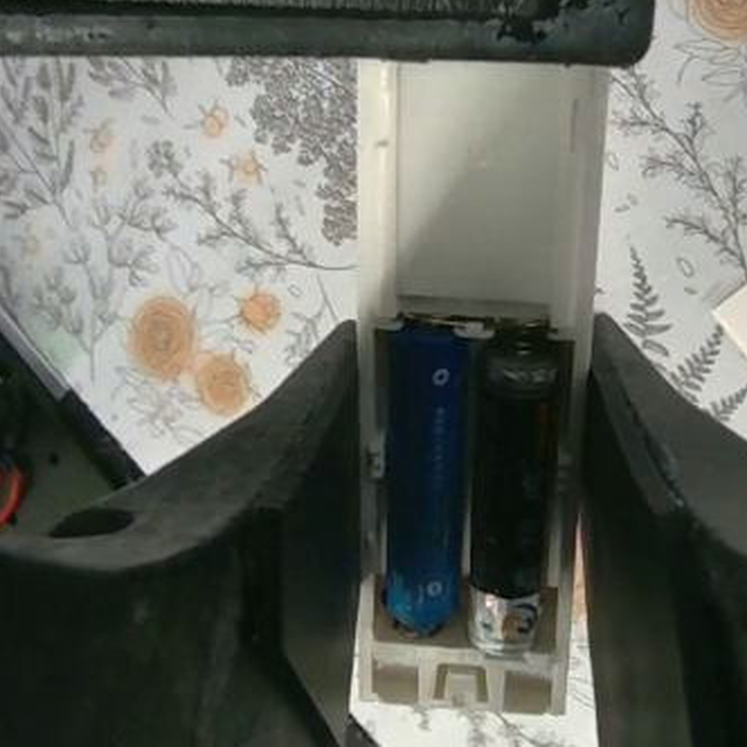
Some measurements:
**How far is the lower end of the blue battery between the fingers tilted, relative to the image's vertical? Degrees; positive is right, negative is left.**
-1

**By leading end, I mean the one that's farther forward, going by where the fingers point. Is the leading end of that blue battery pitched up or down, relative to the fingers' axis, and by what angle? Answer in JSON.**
{"direction": "up", "degrees": 53}

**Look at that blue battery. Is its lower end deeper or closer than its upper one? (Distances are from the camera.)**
Deeper

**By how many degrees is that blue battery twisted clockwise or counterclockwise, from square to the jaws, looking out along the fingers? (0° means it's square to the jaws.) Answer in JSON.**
{"direction": "clockwise", "degrees": 3}

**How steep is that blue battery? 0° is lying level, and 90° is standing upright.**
17 deg

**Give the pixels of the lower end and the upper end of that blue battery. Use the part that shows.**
(421, 635) and (427, 327)

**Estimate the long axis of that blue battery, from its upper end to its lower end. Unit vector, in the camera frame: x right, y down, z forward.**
(0.00, 0.92, 0.38)

